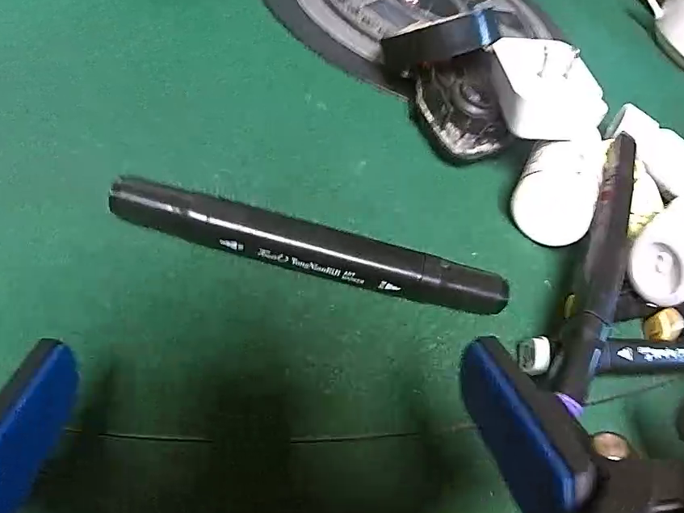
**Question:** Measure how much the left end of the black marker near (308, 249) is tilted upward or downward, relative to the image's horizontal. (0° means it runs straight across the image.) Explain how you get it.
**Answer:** Ends: left (109, 191); right (508, 302)
Result: 15 deg up

